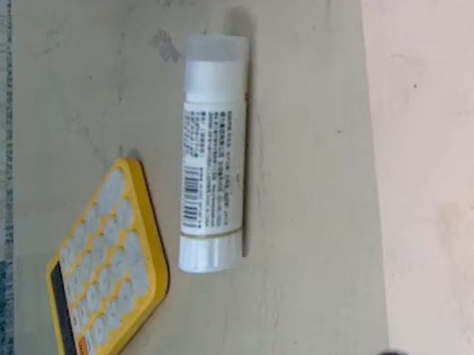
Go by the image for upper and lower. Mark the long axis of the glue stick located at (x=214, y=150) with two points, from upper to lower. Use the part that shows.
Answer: (x=219, y=34) and (x=209, y=272)
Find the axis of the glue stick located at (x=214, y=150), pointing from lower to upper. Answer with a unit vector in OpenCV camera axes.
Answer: [-0.01, -0.98, -0.18]
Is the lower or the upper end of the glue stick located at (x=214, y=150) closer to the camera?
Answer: the upper end
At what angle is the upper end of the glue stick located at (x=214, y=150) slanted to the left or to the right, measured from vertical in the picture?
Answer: to the right by 2°
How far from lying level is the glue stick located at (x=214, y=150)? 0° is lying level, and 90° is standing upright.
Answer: 1°
